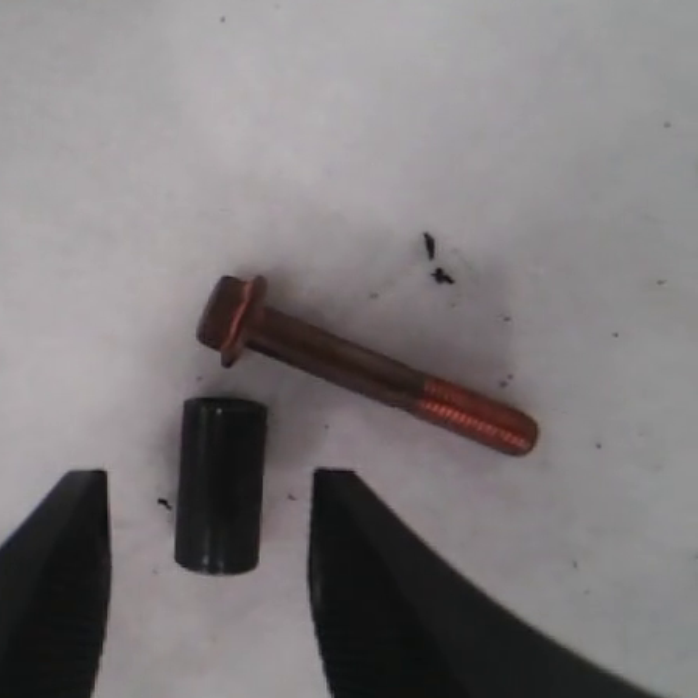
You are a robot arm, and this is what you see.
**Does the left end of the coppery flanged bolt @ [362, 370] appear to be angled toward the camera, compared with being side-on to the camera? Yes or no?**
yes

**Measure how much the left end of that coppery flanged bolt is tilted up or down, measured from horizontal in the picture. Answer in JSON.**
{"direction": "up", "degrees": 22}

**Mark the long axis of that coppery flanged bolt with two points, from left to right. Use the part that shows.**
[206, 306] and [536, 442]

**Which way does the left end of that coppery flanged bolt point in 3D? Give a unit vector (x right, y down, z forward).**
[-0.89, -0.37, -0.27]

